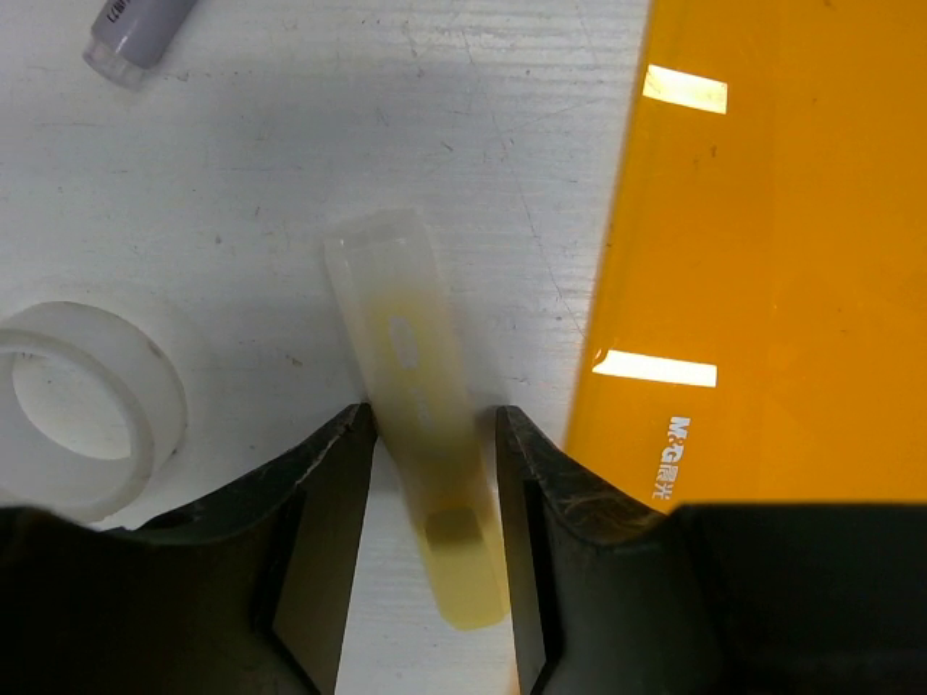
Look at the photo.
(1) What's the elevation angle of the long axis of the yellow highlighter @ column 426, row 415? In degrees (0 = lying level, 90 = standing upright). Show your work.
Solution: Ends: upper column 371, row 215; lower column 484, row 628
Axis, lower to upper (right, down, forward): (-0.23, -0.94, -0.26)
Up: (0.03, 0.36, -0.93)
Result: 6°.
